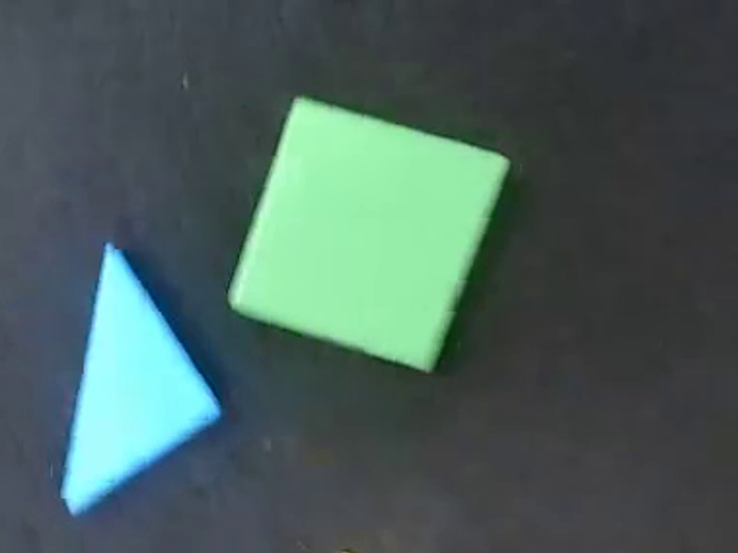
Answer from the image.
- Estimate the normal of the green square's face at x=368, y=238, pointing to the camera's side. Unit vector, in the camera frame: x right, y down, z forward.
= (0.03, 0.00, -1.00)
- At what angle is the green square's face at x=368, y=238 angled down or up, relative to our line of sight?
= 2 degrees up.
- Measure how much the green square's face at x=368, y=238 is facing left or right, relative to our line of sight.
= 2 degrees right.
